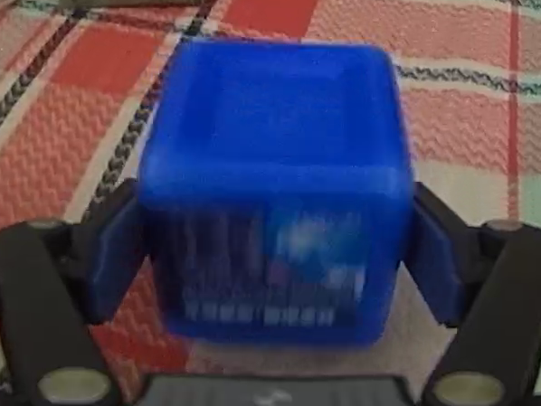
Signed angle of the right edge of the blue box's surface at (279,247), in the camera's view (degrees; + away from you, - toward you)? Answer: -4
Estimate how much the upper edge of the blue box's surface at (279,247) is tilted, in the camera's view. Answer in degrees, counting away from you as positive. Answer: -43
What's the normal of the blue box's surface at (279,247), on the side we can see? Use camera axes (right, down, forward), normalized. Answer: x=-0.06, y=0.63, z=-0.78
